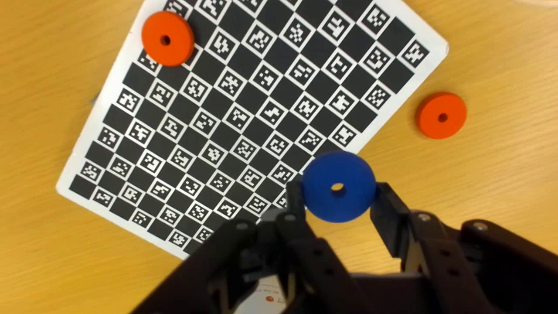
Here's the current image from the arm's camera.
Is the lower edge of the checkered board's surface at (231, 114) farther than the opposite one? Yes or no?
Yes.
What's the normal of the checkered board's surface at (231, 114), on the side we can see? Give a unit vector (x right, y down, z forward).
x=-0.03, y=0.41, z=-0.91
